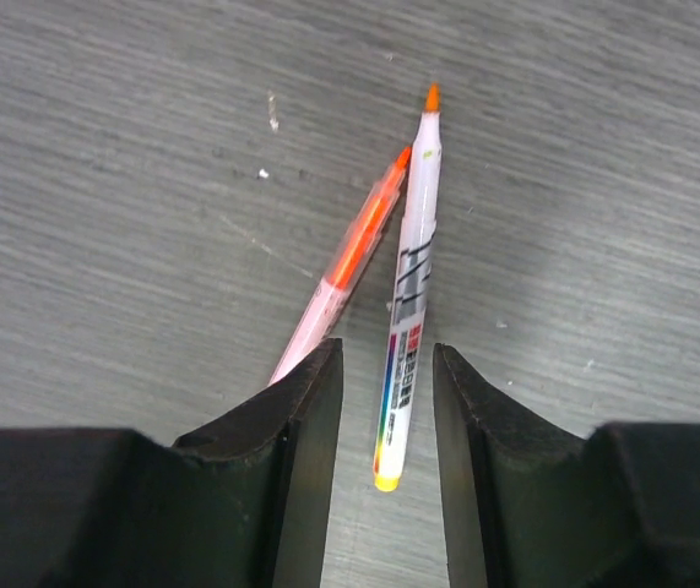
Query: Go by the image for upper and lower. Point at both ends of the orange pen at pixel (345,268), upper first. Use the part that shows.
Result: (411,148) and (279,388)
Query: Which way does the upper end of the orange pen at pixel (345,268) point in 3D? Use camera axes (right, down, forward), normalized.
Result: x=0.46, y=-0.81, z=-0.36
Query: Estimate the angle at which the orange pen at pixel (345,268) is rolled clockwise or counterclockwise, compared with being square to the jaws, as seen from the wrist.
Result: 32 deg clockwise
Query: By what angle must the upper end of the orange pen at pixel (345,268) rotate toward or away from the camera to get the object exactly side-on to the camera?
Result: turn it 20 deg away from the camera
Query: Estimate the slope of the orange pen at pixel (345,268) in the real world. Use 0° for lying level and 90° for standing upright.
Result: 3 deg
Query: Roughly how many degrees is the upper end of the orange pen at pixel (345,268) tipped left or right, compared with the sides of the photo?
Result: 29 deg right
